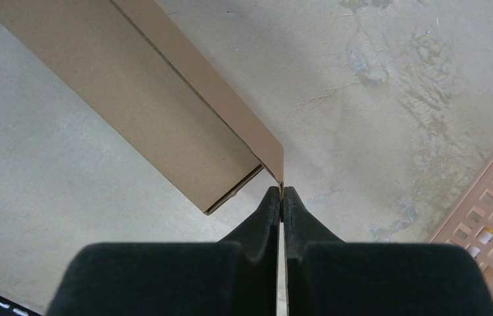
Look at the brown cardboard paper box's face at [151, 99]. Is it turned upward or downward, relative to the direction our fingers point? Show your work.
Normal (right, down, forward): x=-0.06, y=0.27, z=-0.96
Fingers: x=0.08, y=-0.77, z=0.63
Result: Up
